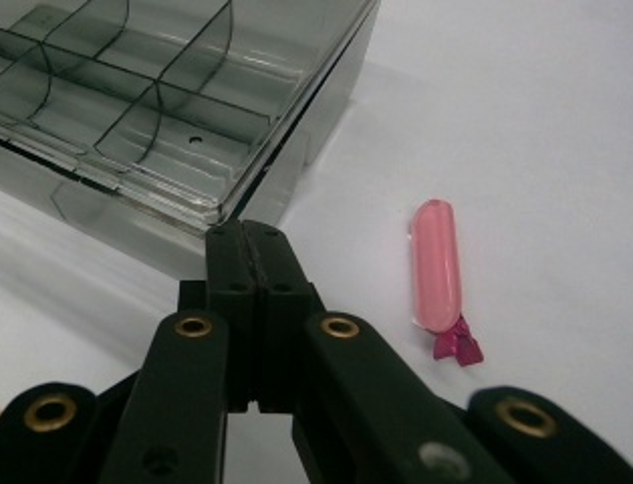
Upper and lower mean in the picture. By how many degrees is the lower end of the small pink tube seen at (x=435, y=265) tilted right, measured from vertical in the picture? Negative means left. 4
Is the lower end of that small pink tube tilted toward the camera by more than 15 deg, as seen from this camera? yep
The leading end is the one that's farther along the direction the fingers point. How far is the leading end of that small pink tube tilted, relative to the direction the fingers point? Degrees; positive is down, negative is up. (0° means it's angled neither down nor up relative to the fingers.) -44
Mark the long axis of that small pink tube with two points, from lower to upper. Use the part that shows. (x=440, y=332) and (x=431, y=200)
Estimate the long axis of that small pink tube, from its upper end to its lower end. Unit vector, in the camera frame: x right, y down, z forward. (-0.07, 0.86, -0.50)
